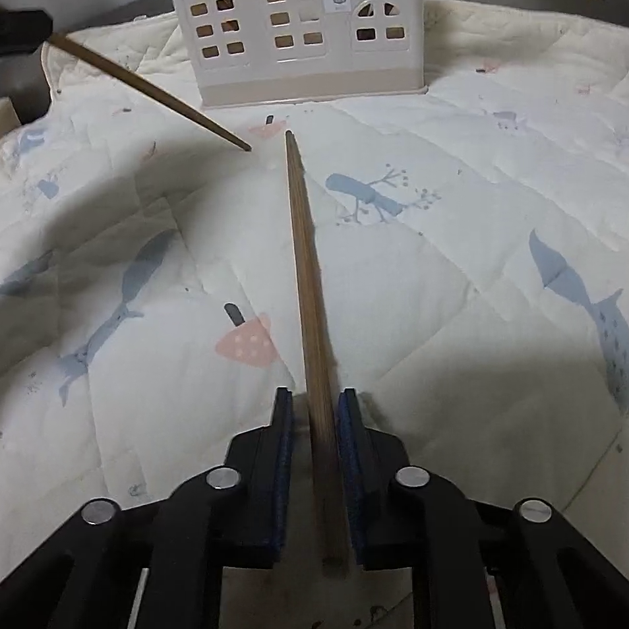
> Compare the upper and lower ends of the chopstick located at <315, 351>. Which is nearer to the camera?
The lower end.
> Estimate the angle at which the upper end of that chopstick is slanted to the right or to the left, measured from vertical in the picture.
6 degrees to the left.
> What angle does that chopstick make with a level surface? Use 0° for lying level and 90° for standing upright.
1 degree.
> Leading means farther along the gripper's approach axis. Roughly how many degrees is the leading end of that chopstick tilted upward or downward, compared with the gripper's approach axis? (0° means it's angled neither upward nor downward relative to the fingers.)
33 degrees upward.
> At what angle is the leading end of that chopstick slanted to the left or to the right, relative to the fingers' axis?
5 degrees to the left.
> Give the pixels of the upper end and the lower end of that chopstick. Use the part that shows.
<292, 129> and <337, 571>
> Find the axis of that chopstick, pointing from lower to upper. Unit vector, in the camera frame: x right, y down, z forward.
(-0.08, -0.76, 0.64)
